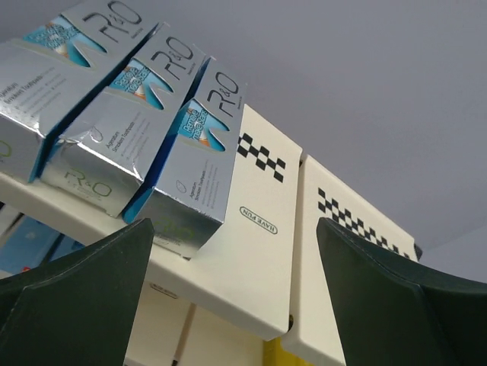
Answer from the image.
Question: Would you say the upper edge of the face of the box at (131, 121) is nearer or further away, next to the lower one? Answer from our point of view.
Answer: further away

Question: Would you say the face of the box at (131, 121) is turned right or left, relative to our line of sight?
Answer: right

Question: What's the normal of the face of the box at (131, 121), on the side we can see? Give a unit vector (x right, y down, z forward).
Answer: [0.62, -0.53, -0.57]

